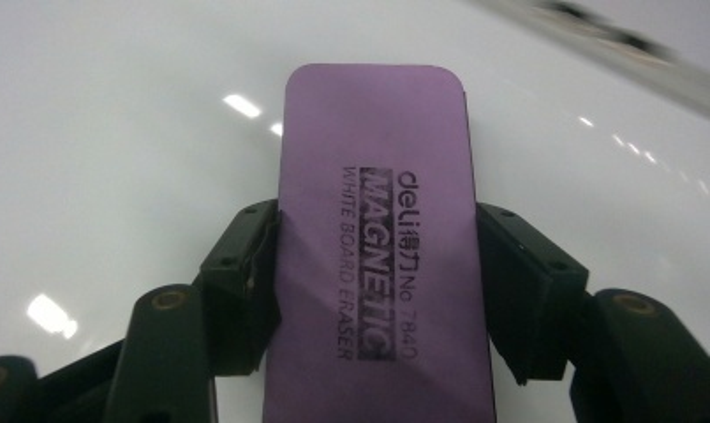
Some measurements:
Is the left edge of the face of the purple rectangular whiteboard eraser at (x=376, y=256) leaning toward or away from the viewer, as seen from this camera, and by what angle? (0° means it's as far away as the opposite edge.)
4° toward
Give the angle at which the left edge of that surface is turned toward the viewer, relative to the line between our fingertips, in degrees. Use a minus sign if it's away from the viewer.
-3
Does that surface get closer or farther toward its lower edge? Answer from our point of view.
closer
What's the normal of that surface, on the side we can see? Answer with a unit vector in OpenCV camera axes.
x=0.01, y=-0.25, z=-0.97
